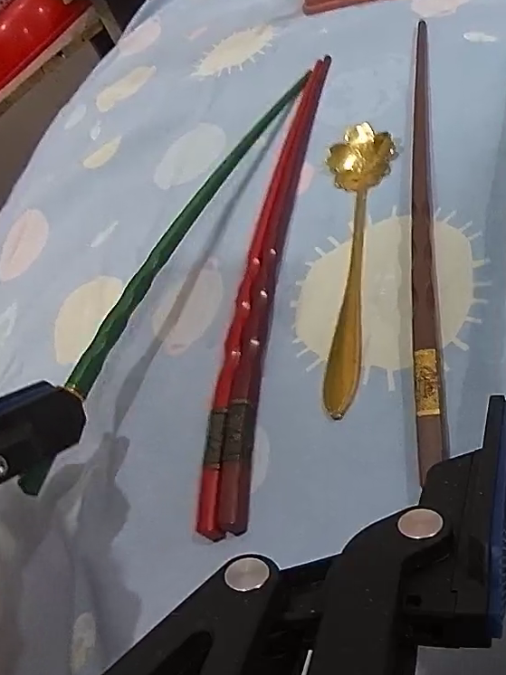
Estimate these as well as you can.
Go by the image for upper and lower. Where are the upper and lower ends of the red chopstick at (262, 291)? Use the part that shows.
(326, 55) and (231, 533)

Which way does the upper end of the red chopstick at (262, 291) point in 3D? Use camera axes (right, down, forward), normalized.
x=0.16, y=-0.84, z=0.51

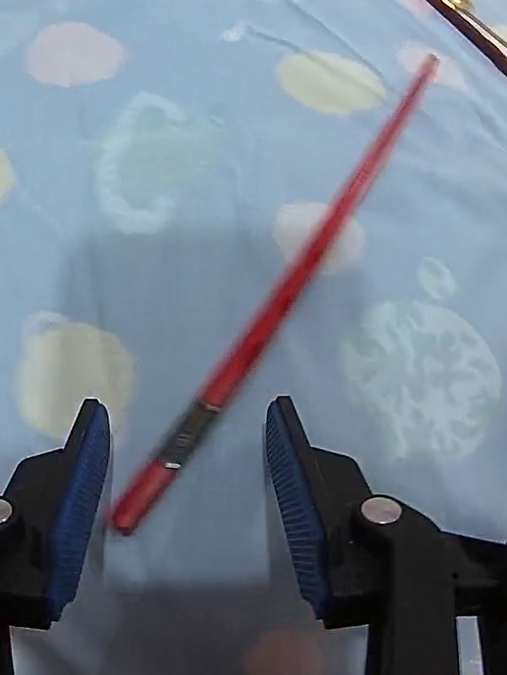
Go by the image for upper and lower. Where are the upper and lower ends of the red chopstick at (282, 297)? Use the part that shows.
(433, 56) and (115, 528)

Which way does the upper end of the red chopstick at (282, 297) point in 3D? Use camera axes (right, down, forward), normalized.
x=0.52, y=-0.75, z=0.42

